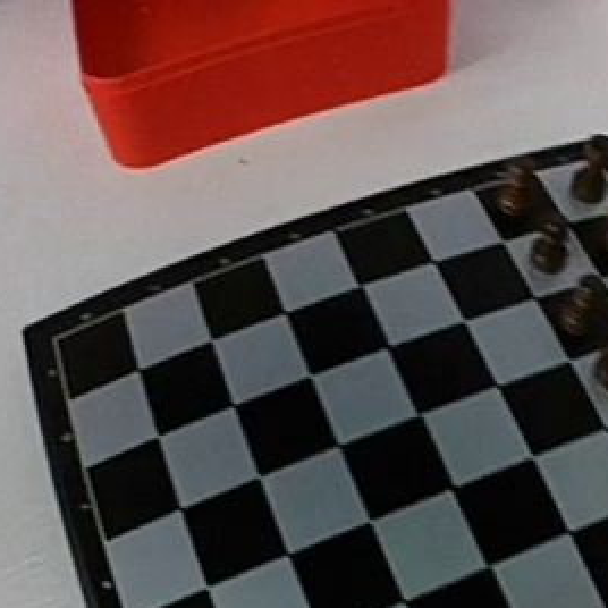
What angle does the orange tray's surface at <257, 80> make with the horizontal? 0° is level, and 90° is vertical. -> 88 degrees.
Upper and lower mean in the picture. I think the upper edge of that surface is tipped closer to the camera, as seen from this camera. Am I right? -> Yes.
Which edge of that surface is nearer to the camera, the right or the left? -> Left.
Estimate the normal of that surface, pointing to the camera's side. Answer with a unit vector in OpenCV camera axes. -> (0.31, 0.75, -0.58)
